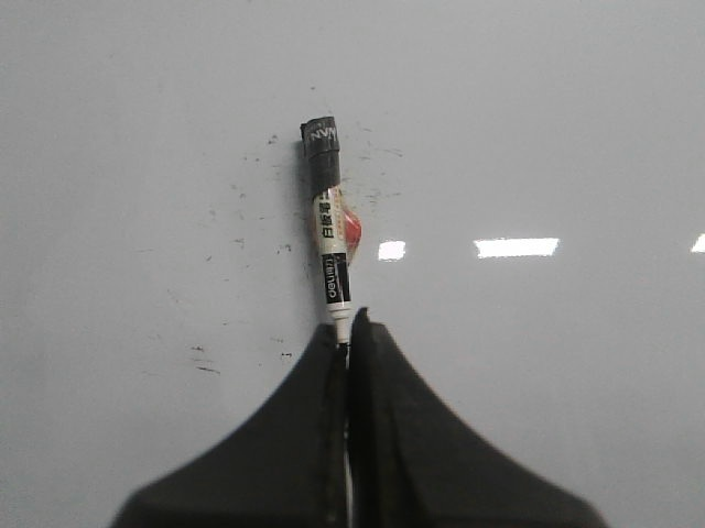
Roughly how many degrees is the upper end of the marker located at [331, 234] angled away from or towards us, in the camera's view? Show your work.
Ends: upper [319, 117]; lower [343, 350]
Axis, lower to upper (right, down, forward): (-0.10, -0.99, 0.02)
Result: 5 degrees away
